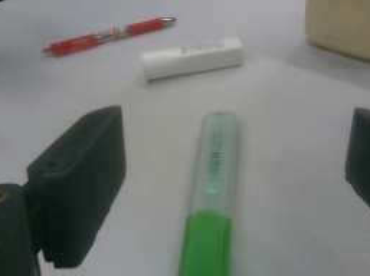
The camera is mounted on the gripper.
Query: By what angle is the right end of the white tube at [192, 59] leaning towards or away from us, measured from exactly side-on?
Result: away from us by 5°
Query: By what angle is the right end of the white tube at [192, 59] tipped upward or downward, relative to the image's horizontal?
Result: upward by 9°
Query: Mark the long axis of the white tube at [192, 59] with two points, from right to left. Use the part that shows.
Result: [242, 51] and [142, 66]
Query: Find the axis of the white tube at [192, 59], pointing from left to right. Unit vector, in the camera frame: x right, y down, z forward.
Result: (0.98, -0.17, 0.03)
